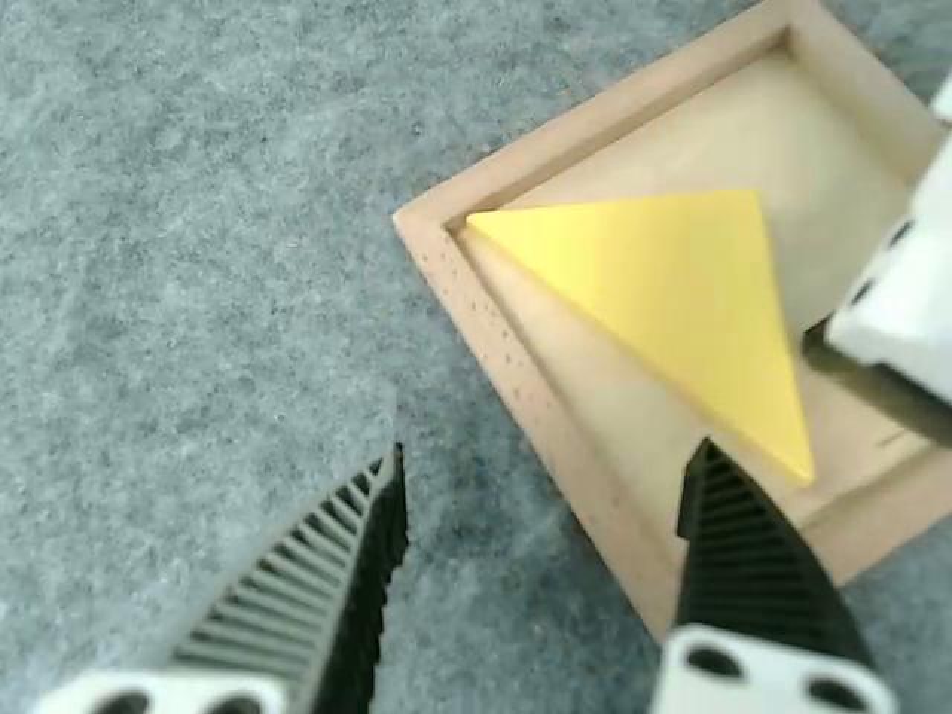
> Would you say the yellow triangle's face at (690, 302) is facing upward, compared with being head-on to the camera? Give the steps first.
Normal (right, down, forward): (-0.09, -0.24, -0.97)
Result: Yes.
